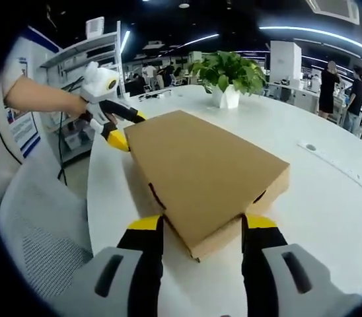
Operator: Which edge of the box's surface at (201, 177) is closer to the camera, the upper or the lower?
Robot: Lower
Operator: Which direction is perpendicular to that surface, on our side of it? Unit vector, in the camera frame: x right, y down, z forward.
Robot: x=-0.16, y=-0.79, z=-0.59
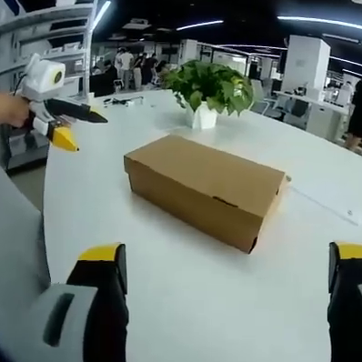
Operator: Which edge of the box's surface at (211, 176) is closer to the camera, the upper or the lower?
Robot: Lower
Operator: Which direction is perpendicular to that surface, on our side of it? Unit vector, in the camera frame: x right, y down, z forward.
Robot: x=0.00, y=-0.83, z=-0.56
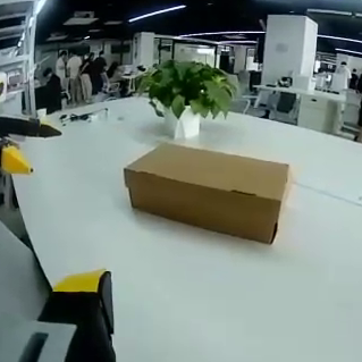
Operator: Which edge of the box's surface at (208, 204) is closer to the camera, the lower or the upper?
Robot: Upper
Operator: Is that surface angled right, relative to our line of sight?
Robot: No
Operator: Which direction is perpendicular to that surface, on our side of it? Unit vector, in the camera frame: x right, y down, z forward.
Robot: x=-0.47, y=0.45, z=-0.76
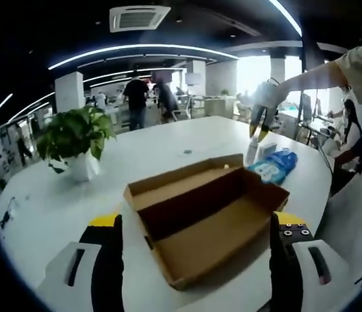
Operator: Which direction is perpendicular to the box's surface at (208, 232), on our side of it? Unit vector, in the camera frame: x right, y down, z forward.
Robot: x=-0.05, y=-0.87, z=-0.50
